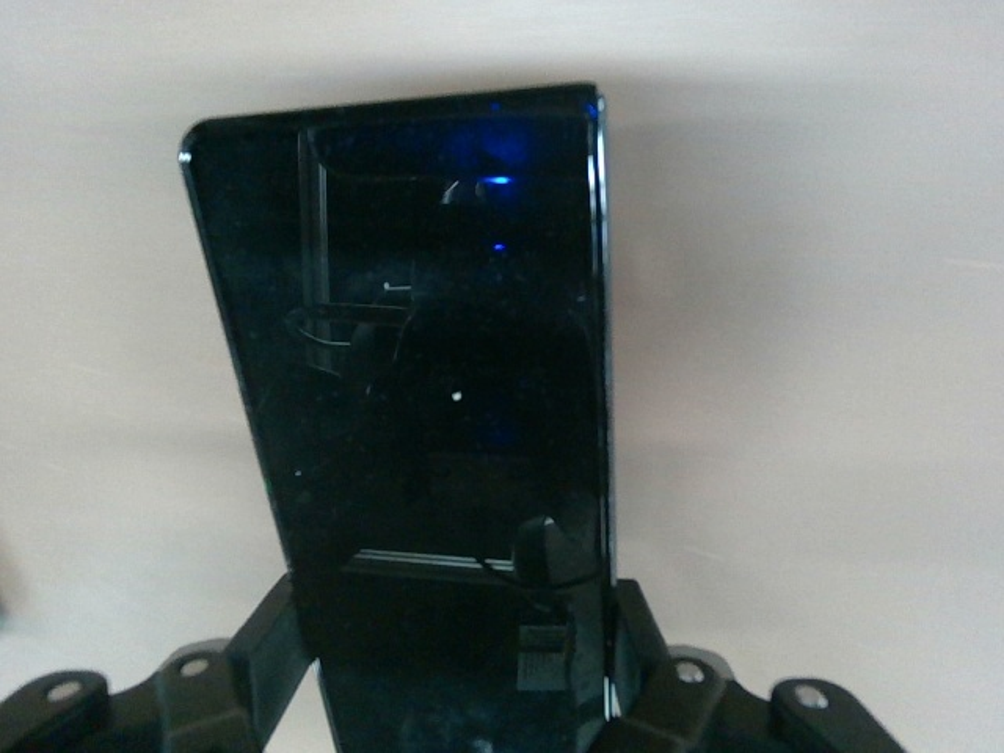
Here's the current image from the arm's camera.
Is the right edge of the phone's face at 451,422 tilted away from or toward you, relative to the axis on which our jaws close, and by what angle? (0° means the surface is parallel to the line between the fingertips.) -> toward me by 5°
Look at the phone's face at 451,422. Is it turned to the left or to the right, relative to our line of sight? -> to the left
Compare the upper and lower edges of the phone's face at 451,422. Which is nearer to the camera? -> the upper edge
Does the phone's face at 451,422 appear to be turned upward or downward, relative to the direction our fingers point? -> downward
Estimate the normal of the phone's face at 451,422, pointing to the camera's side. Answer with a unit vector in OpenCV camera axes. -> [-0.08, 0.37, -0.92]
